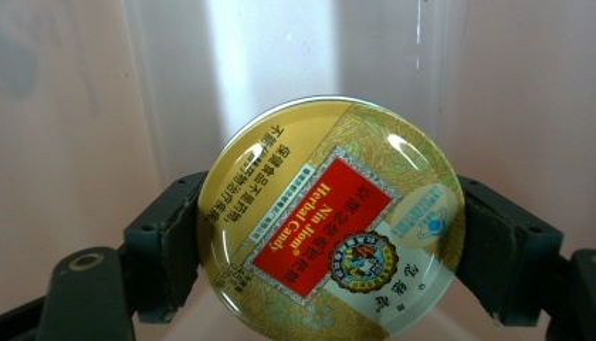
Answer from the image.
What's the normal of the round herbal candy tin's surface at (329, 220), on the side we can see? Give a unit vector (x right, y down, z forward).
x=0.00, y=0.22, z=-0.98
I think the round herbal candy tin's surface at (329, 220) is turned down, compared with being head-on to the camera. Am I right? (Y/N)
Y
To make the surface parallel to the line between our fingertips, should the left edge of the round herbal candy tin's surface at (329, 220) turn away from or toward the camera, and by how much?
Turn it toward the camera by 1°
